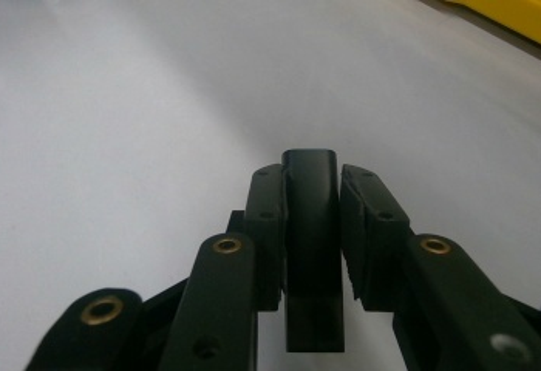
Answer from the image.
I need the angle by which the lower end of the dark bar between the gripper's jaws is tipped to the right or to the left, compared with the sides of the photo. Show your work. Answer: Ends: lower column 318, row 352; upper column 308, row 149
Result: Right by 3°
